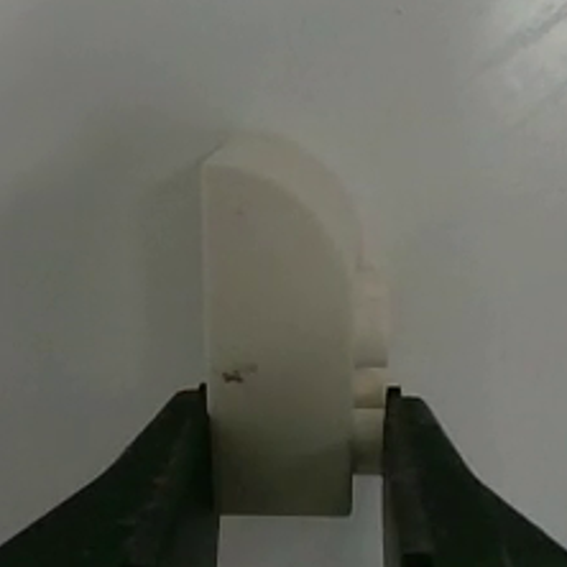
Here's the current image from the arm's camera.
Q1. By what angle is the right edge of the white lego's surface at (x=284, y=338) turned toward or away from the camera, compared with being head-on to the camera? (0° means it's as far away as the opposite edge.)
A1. 8° toward the camera

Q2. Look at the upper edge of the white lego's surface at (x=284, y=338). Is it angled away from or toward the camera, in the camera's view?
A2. toward the camera

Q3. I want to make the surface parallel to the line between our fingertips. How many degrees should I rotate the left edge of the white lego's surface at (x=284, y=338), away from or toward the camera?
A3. turn it 4° toward the camera

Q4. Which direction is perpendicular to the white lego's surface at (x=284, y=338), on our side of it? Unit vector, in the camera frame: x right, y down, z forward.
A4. (-0.13, 0.25, -0.96)

